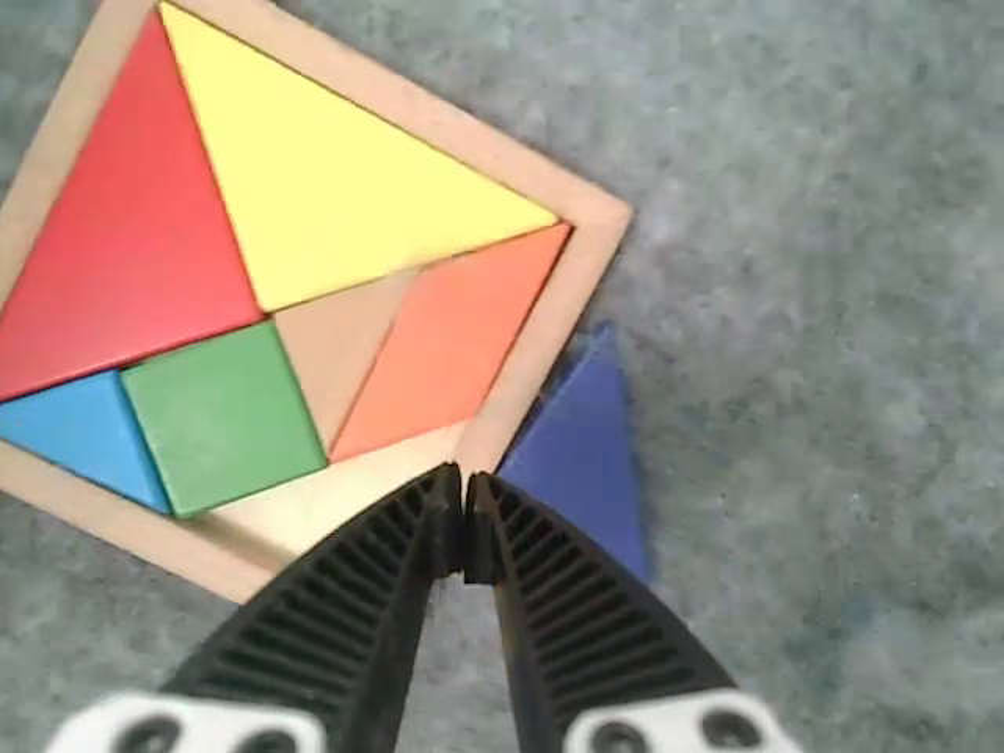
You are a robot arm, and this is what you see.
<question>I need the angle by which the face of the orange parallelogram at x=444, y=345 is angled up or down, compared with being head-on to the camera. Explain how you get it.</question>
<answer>Normal (right, down, forward): (0.03, 0.08, -1.00)
Result: 2 deg down</answer>
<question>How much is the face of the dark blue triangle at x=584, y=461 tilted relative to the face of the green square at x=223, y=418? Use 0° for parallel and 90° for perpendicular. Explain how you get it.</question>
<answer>Normal (right, down, forward): (0.01, 0.07, -1.00)
Other normal: (0.02, 0.08, -1.00)
Result: 1 deg</answer>
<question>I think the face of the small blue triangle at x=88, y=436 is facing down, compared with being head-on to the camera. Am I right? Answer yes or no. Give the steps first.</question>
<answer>Normal (right, down, forward): (0.00, 0.10, -0.99)
Result: Yes</answer>
